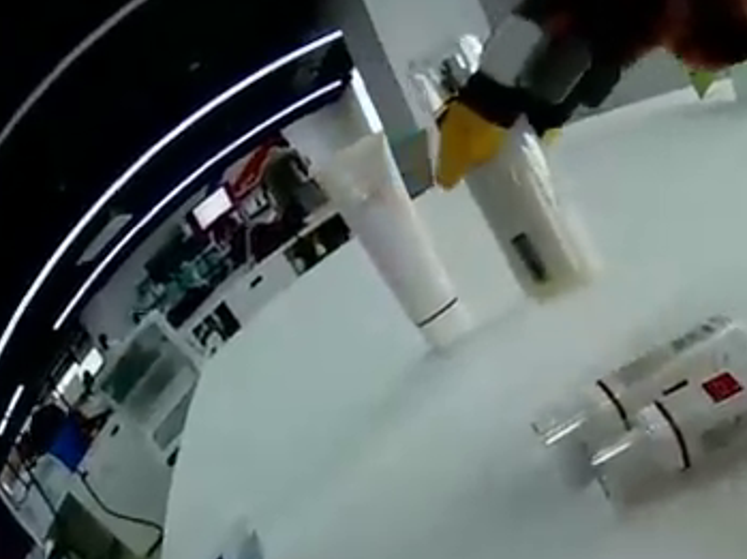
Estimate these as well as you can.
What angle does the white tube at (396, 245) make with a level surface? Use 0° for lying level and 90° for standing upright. 87 deg
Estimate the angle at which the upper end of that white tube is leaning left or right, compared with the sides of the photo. 31 deg left
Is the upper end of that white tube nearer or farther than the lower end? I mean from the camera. nearer
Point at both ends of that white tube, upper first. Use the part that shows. (341, 151) and (455, 339)
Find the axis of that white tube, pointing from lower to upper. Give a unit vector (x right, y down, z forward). (-0.56, -0.80, -0.23)
